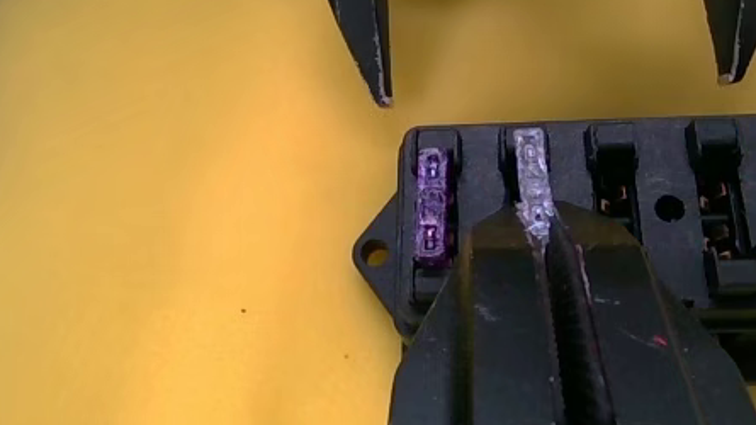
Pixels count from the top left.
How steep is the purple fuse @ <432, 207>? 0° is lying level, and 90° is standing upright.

4 degrees.

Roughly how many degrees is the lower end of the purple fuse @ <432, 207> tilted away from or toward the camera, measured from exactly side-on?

24 degrees toward.

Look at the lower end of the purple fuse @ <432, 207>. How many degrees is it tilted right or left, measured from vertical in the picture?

1 degree left.

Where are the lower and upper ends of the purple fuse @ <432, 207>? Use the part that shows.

<430, 266> and <433, 148>

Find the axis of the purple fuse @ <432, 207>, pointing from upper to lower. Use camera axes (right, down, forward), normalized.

(-0.05, 0.92, -0.40)

